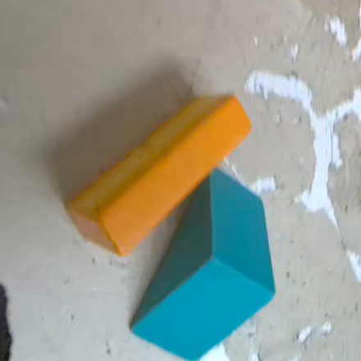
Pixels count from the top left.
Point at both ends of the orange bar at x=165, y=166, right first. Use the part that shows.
x=239, y=100 and x=83, y=240
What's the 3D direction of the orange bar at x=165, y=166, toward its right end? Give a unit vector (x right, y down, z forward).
(0.72, -0.61, 0.32)
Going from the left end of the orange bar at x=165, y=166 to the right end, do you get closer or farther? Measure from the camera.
farther
